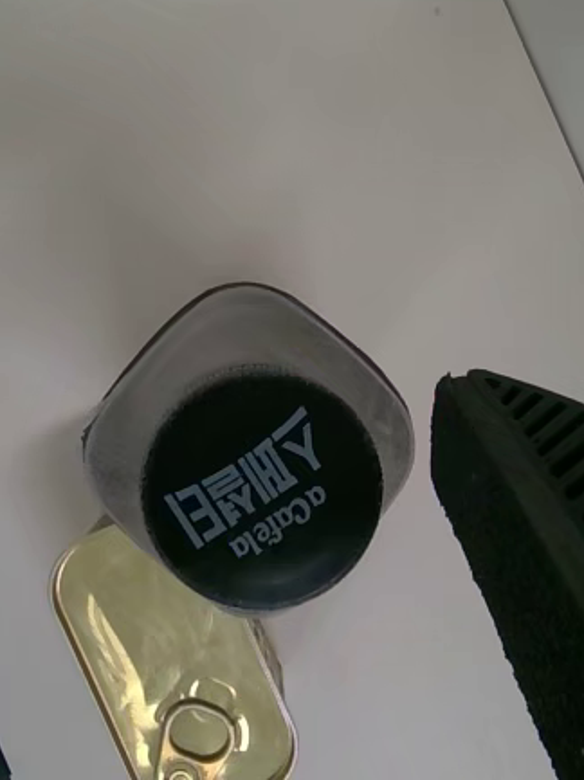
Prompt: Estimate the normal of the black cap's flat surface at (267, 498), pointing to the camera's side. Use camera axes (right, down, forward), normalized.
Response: [0.09, 0.06, -0.99]

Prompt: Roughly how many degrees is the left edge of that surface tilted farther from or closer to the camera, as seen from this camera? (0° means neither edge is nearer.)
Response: 3 deg closer

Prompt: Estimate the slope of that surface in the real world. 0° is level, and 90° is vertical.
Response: 0 deg

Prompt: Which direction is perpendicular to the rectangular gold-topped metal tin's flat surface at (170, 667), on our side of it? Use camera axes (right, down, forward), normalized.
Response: [0.05, 0.10, -0.99]

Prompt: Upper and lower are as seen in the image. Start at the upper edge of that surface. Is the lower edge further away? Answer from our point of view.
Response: yes

